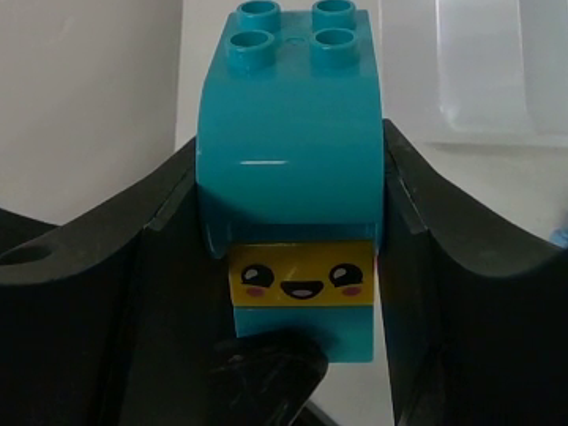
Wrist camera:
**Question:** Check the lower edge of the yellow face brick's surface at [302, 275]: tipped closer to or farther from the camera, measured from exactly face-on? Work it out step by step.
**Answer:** Normal (right, down, forward): x=-0.08, y=0.77, z=-0.63
Result: farther

